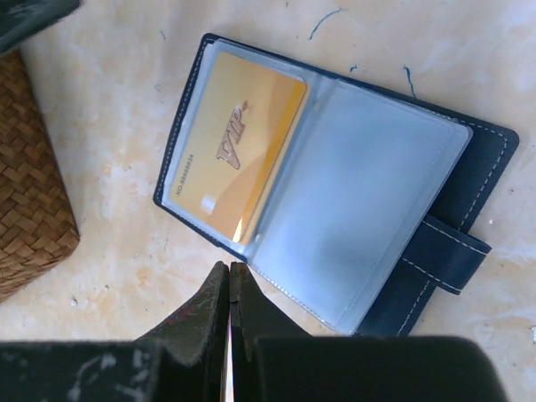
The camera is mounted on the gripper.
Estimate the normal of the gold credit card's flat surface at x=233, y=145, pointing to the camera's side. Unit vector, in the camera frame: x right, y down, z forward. x=-0.47, y=0.04, z=-0.88
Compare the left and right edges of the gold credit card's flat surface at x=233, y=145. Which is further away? left
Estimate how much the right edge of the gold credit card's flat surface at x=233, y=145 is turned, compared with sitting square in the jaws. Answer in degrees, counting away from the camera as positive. -32
